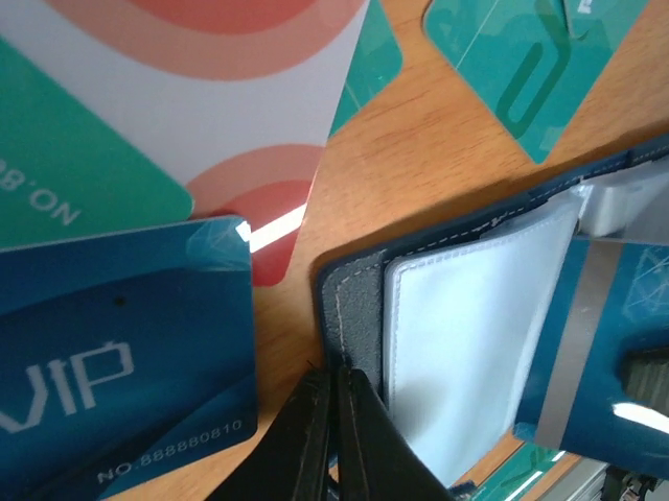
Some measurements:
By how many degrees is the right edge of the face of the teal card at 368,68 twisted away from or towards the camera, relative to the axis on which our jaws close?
32° away

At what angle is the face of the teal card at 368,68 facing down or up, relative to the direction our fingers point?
3° down

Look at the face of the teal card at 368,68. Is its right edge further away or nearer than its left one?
Further away

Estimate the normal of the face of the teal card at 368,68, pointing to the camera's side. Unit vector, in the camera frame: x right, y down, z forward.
[0.52, 0.42, -0.74]

